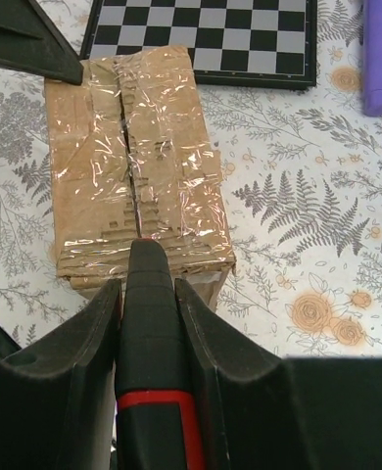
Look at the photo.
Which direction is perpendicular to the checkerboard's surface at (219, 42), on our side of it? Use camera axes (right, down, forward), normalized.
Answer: (0.00, -0.32, -0.95)
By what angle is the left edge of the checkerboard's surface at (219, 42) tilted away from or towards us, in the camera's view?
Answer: 3° towards.
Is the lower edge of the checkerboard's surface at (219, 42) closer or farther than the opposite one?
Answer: Closer.
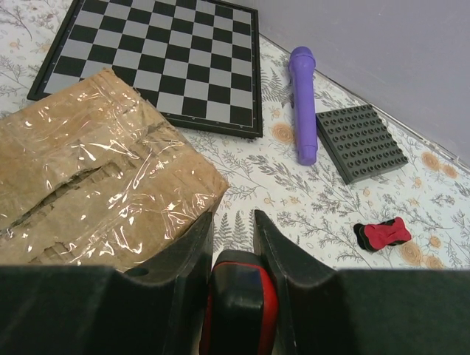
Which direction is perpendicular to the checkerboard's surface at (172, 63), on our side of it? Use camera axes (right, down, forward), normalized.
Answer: (0.24, -0.46, -0.85)
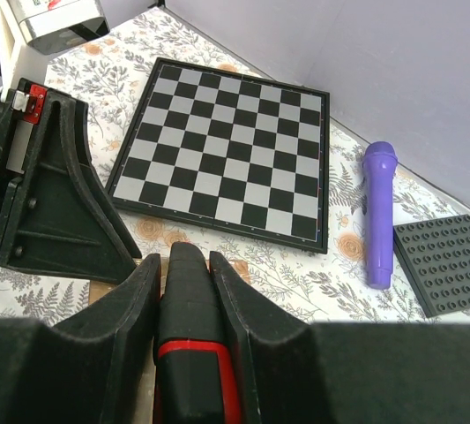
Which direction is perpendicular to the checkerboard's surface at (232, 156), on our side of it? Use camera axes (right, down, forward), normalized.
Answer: (0.19, -0.48, -0.86)
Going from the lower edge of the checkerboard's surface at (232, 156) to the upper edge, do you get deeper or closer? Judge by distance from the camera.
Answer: Deeper.
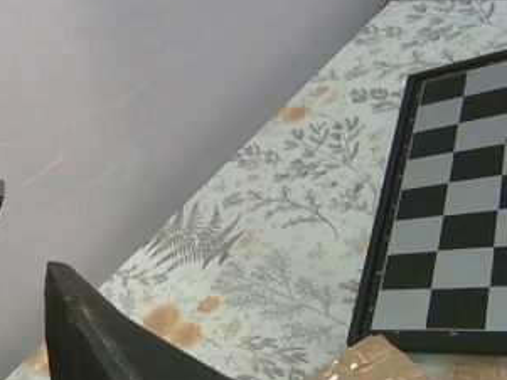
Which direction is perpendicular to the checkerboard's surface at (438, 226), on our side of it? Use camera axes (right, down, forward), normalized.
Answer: (-0.46, -0.67, -0.59)
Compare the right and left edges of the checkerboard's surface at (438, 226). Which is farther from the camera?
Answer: Left.
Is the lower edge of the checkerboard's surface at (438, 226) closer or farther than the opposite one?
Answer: Closer.
